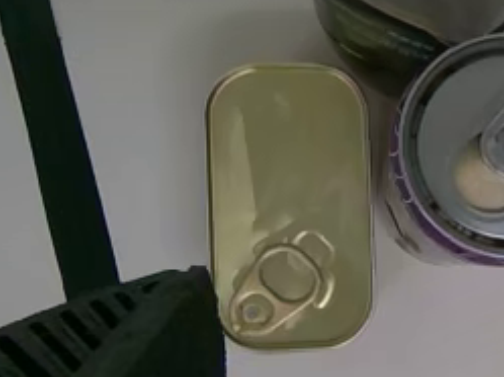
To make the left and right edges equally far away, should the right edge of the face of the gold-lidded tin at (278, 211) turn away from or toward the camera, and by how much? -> turn it 7 degrees away from the camera
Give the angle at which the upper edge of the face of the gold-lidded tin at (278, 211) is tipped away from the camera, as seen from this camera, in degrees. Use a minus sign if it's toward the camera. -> 2
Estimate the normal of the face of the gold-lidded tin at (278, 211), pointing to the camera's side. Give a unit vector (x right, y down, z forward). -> [-0.16, -0.06, -0.99]
